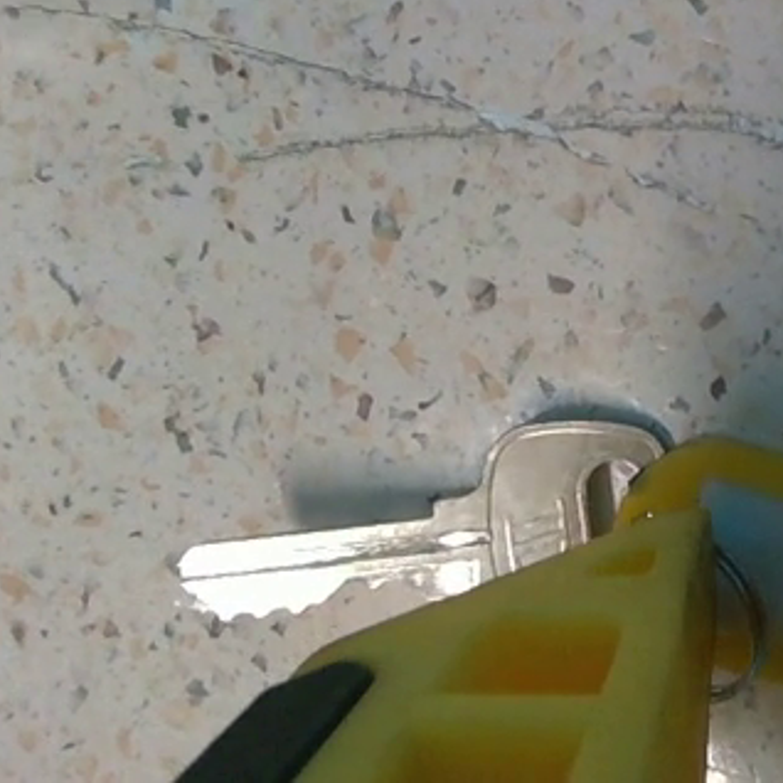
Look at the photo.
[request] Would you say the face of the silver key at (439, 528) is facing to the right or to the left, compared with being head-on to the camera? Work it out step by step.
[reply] Normal (right, down, forward): (-0.57, 0.16, -0.81)
Result: left
